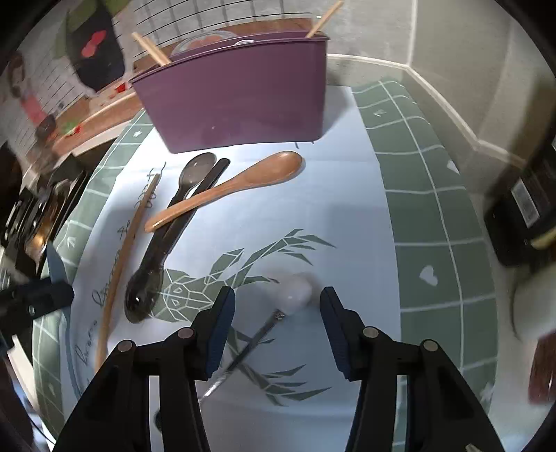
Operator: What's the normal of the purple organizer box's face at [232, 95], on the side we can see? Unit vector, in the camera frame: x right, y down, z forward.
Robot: [-0.06, 0.86, -0.51]
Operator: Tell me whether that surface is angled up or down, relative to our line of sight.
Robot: down
